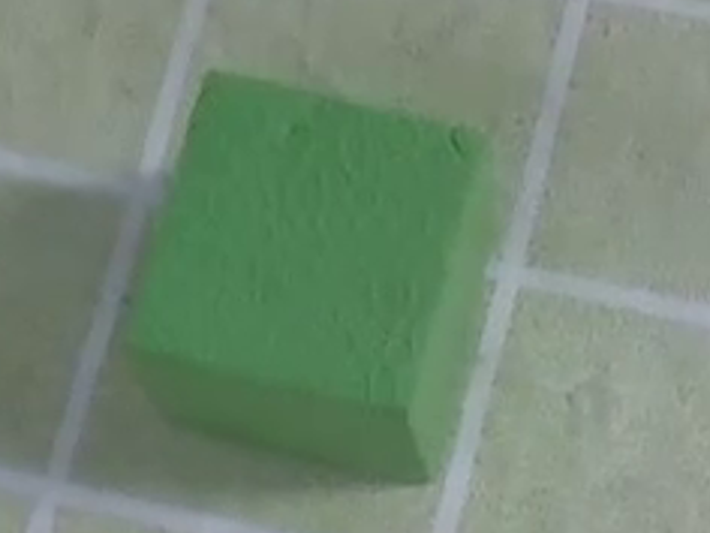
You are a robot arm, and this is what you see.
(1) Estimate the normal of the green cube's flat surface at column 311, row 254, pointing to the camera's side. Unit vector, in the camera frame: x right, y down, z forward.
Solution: [-0.09, -0.32, -0.94]
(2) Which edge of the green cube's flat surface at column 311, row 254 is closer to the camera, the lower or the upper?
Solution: lower
